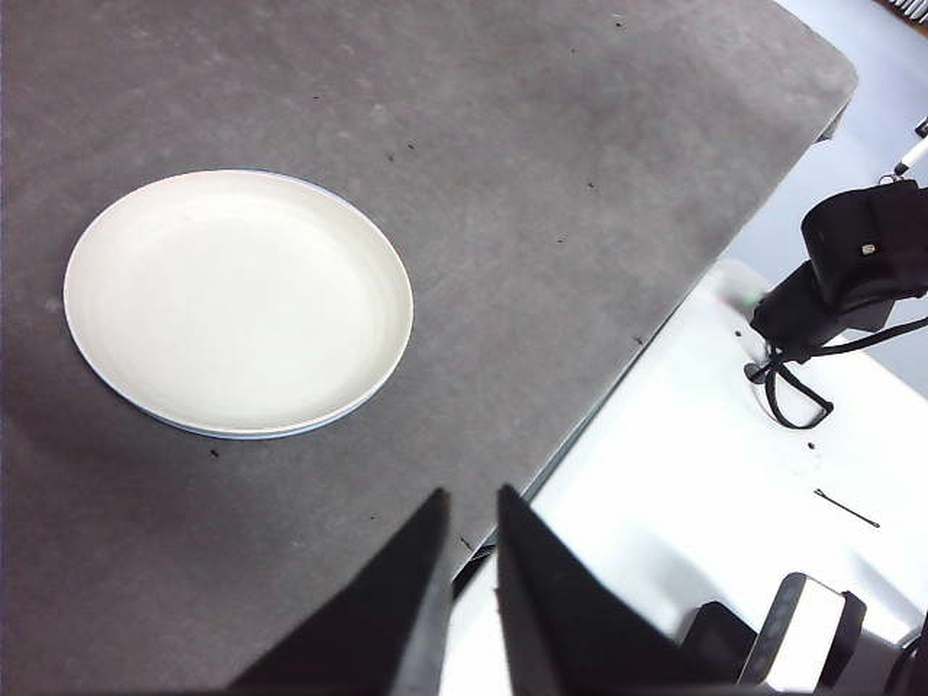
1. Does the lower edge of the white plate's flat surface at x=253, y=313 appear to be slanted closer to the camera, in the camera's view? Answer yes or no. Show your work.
Normal (right, down, forward): [0.25, -0.46, -0.85]
Result: Yes
